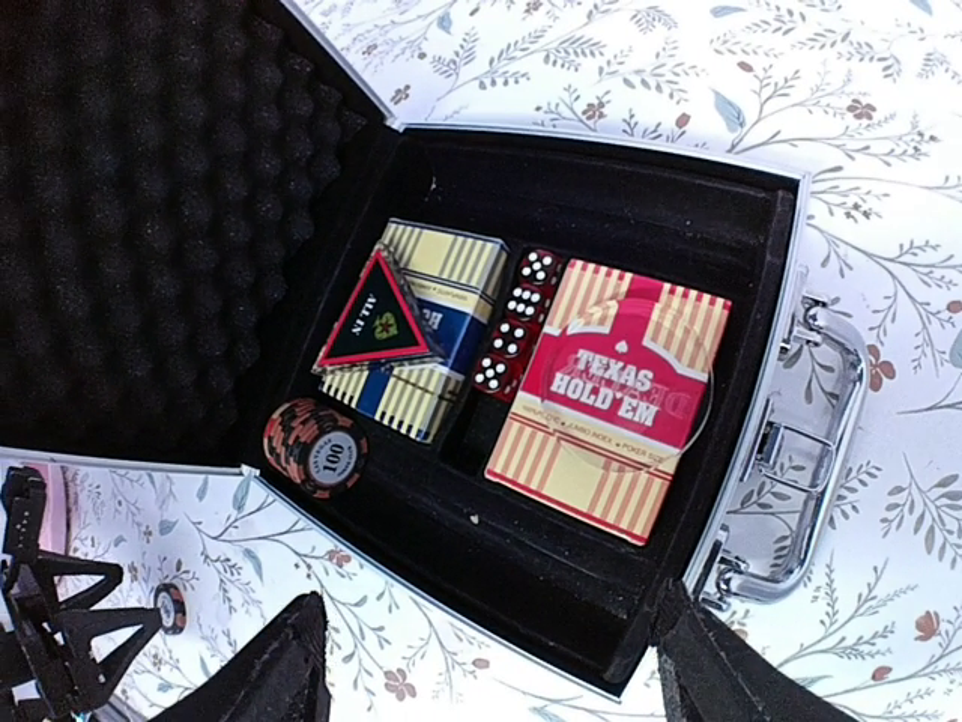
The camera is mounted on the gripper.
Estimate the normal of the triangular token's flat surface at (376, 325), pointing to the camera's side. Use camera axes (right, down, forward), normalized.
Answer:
(-0.43, -0.24, -0.87)
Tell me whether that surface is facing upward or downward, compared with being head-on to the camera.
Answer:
Up.
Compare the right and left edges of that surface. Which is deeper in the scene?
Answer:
Left.
